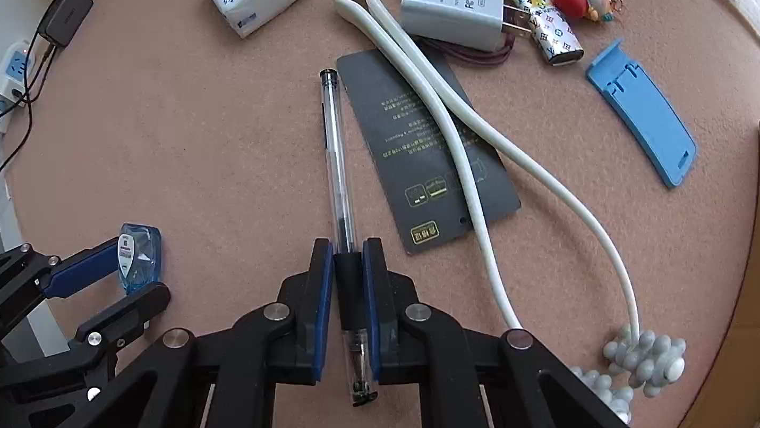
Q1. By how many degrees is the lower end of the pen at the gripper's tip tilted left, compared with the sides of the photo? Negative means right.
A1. -6

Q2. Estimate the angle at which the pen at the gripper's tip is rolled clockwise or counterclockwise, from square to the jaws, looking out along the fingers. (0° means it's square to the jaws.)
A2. Counterclockwise by 7 degrees

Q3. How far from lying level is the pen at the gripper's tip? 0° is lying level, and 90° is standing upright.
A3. 2 degrees

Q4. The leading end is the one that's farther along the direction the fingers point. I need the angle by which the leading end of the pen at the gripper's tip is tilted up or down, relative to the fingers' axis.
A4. Up by 55 degrees

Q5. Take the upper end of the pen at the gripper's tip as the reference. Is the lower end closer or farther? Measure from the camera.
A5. Closer

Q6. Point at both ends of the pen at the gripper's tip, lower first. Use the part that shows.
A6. (363, 405) and (327, 69)

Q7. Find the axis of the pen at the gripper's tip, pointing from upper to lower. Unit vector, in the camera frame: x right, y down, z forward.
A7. [0.13, 0.97, -0.18]

